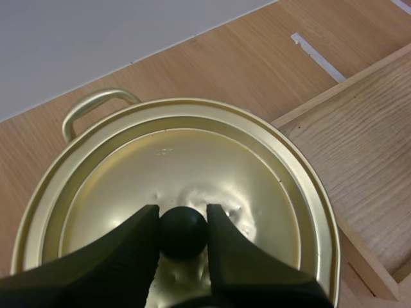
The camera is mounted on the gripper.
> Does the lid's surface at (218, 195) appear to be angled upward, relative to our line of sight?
Yes
